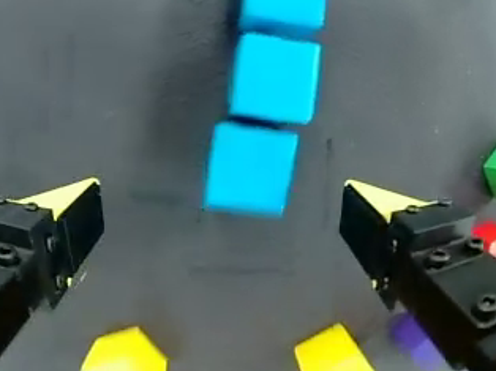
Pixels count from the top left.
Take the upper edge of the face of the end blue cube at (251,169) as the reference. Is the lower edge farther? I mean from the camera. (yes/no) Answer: yes
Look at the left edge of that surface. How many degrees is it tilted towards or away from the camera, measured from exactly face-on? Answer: 7 degrees towards
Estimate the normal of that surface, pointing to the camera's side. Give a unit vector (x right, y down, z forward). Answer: [0.10, 0.22, -0.97]
